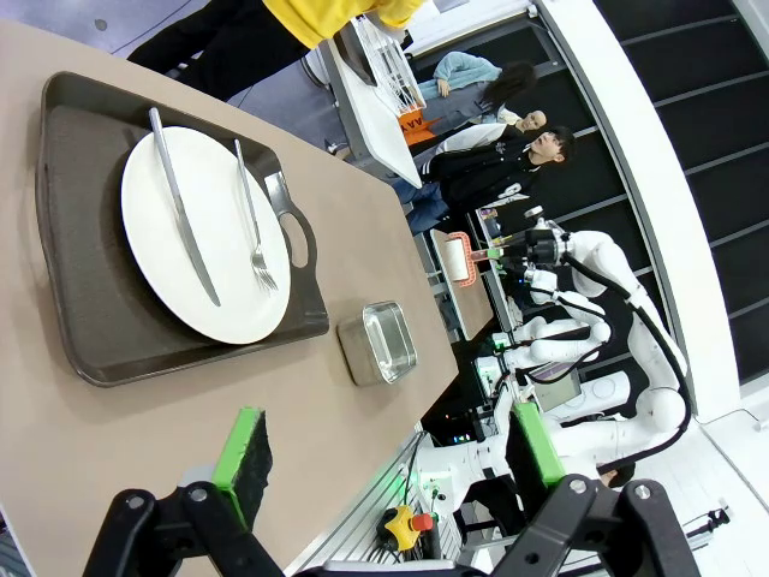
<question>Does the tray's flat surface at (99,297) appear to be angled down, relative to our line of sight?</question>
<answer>No</answer>
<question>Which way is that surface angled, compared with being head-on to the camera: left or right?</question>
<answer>Right</answer>
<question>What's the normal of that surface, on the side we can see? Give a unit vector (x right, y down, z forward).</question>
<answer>[0.86, -0.32, -0.40]</answer>
